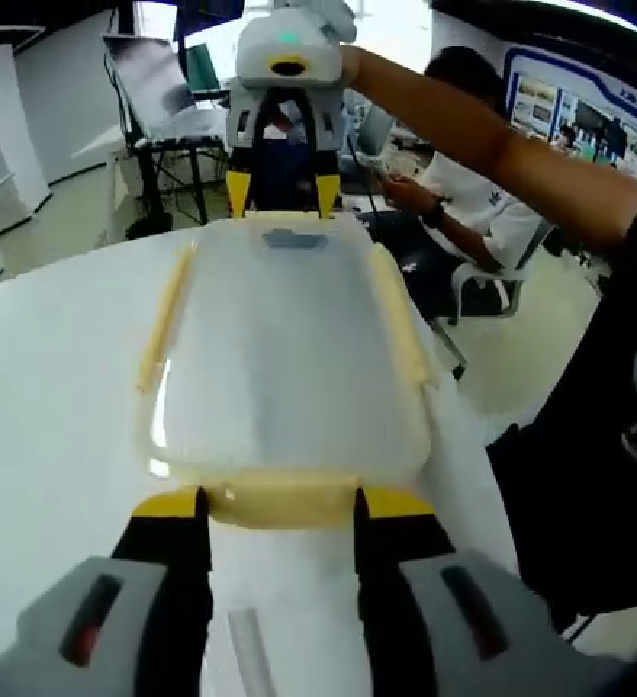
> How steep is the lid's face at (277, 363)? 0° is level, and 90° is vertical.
4°
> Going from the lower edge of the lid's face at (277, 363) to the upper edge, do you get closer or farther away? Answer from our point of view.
farther away
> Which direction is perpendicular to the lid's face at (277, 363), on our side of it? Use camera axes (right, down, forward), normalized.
x=0.09, y=-0.55, z=-0.83
